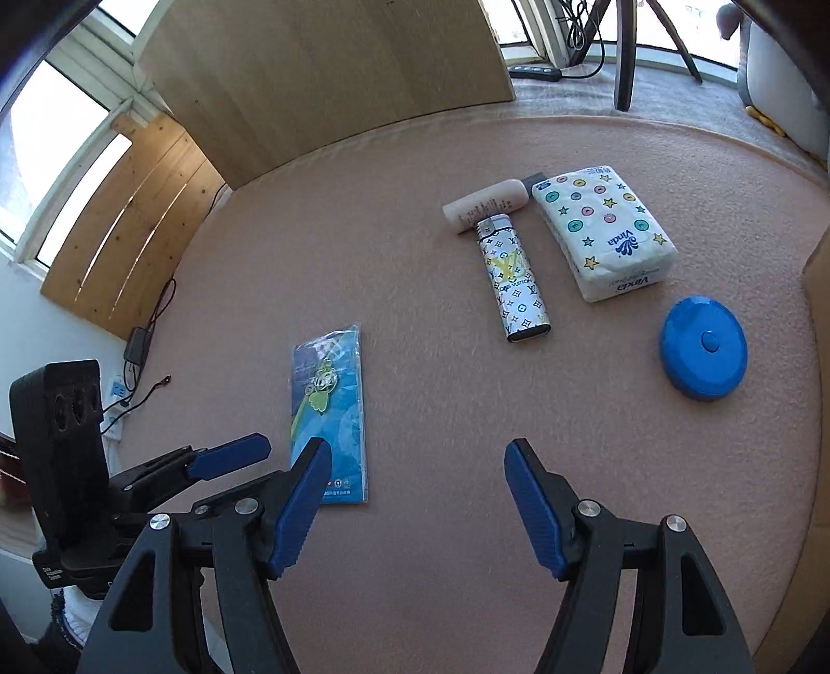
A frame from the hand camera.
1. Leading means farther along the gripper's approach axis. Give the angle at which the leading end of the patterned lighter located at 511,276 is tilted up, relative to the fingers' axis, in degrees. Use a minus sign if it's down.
51
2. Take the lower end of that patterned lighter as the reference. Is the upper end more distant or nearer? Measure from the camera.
more distant
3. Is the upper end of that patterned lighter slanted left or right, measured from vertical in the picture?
left
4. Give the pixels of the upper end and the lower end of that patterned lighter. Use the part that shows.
491,216 and 528,338
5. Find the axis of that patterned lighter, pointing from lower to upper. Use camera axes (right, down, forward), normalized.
(-0.07, -0.88, 0.48)
